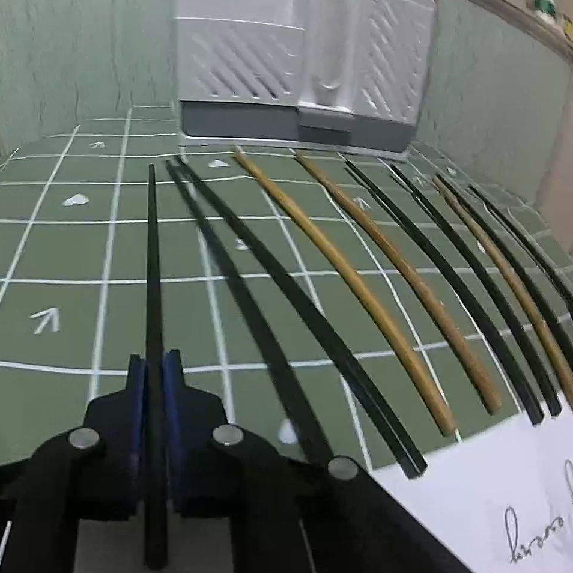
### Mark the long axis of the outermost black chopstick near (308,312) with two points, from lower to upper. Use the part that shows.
(420,474) and (177,159)

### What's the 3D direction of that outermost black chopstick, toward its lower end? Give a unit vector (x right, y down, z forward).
(0.54, 0.66, -0.52)

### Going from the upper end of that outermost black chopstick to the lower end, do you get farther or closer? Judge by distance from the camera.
closer

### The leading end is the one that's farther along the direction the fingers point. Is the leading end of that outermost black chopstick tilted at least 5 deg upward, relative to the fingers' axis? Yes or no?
yes

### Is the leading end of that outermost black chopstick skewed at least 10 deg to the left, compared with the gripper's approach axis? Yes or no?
yes

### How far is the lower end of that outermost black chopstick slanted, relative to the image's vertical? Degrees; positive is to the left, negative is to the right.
-38

